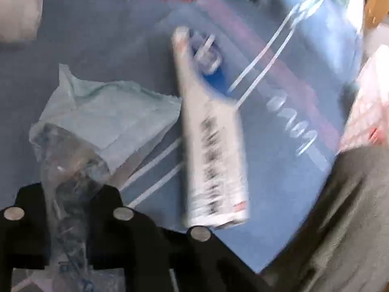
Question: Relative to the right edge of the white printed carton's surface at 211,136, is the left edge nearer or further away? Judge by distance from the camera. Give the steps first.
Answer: Normal (right, down, forward): [0.46, -0.28, -0.84]
Result: Nearer.

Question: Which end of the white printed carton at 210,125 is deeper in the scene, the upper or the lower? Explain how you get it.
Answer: Ends: upper 190,24; lower 215,227
Axis, lower to upper (right, down, forward): [-0.10, -0.96, 0.26]
Result: Upper.

